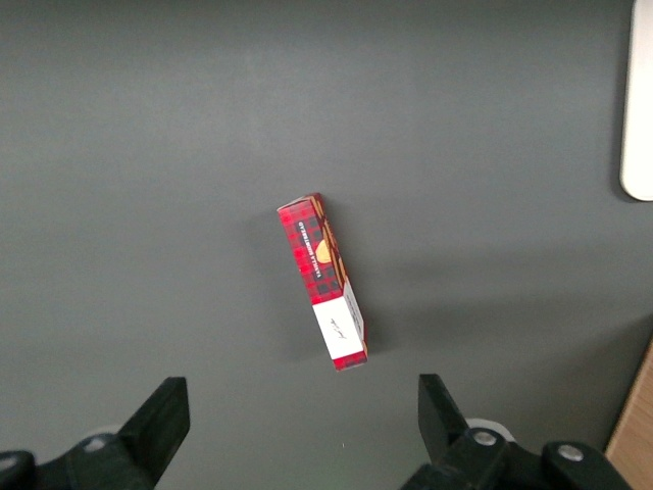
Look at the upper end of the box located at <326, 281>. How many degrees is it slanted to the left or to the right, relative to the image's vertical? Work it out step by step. Ends: upper <299, 198>; lower <354, 366>
Result: 18 degrees left
